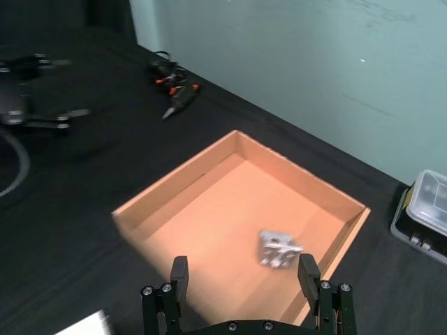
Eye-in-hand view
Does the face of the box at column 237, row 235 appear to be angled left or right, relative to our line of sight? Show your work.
Normal (right, down, forward): x=0.08, y=-0.70, z=-0.71
Result: right
